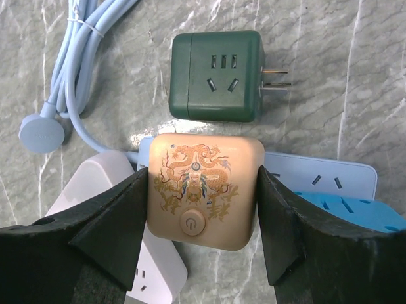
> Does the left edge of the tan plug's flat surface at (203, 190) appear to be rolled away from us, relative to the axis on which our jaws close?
yes
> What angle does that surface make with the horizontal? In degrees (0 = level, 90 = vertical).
5°
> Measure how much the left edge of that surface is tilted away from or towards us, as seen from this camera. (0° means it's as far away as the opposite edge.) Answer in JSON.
{"direction": "away", "degrees": 13}
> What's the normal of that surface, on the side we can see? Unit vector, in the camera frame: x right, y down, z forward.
[-0.21, 0.05, -0.98]
